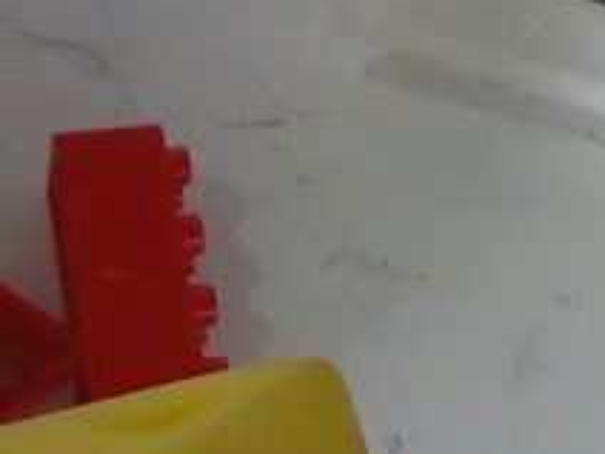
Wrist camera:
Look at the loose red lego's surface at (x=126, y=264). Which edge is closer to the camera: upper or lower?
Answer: lower
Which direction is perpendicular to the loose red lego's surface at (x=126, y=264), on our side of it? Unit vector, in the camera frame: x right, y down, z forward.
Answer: x=0.13, y=-0.34, z=-0.93
